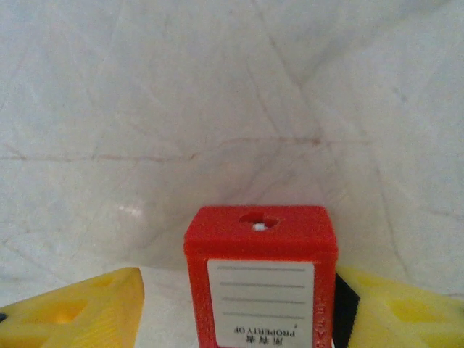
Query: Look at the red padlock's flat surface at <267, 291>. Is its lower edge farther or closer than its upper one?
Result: farther
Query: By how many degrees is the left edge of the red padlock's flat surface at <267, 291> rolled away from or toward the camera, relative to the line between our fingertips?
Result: away by 7°
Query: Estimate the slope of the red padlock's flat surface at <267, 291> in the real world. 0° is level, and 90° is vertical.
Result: 1°
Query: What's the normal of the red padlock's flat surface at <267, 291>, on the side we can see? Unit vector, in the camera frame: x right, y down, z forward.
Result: (-0.13, 0.32, -0.94)
